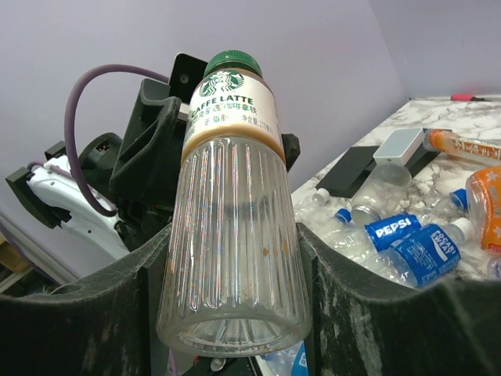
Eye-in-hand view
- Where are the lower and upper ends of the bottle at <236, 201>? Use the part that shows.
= <236, 356> and <236, 51>
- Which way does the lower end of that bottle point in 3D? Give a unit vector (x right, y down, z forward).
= (0.03, 0.78, -0.62)
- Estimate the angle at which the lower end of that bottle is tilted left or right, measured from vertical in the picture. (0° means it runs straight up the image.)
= 0 degrees.
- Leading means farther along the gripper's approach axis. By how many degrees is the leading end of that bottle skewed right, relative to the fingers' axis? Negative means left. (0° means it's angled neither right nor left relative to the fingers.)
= -2
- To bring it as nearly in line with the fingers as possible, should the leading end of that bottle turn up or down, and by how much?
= Turn it 2 degrees down.
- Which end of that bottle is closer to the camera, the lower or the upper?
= Lower.
